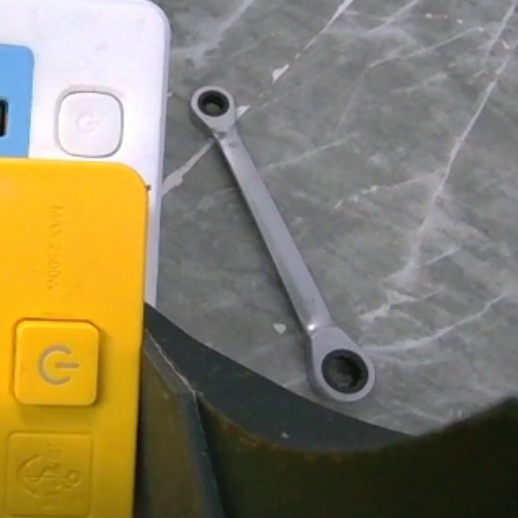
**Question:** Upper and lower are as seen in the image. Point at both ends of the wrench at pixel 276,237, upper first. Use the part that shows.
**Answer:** 205,86 and 354,400

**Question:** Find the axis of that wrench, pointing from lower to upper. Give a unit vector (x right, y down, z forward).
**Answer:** (-0.38, -0.90, 0.23)

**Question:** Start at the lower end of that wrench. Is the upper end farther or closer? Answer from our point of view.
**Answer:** farther

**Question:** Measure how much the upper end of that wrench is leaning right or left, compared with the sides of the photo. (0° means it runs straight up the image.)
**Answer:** 25° left

